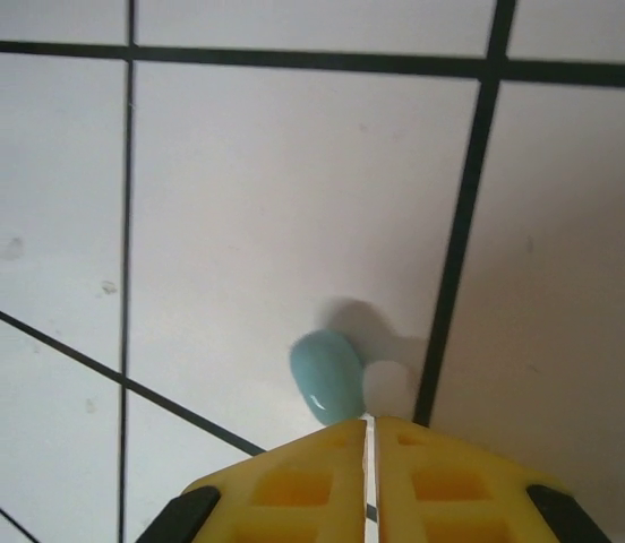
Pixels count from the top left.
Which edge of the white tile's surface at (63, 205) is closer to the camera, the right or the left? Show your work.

Normal (right, down, forward): [-0.56, 0.14, -0.82]
Result: right

